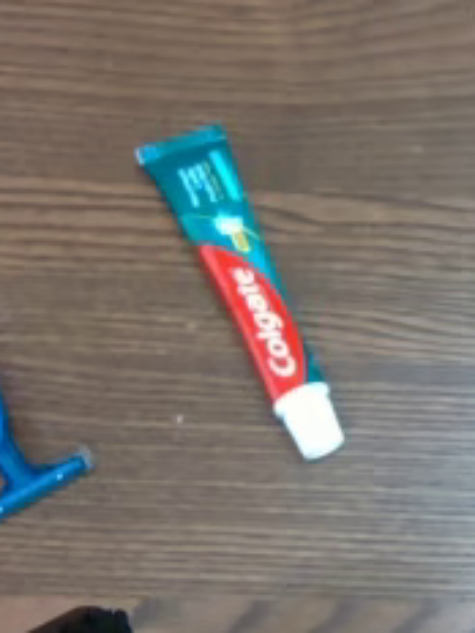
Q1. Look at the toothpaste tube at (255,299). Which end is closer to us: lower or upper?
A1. the lower end

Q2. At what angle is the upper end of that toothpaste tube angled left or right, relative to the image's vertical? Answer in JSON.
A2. {"direction": "left", "degrees": 25}

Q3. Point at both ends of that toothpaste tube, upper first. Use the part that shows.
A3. (180,134) and (326,453)

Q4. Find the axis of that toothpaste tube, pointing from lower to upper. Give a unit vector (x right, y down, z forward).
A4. x=-0.36, y=-0.84, z=0.42

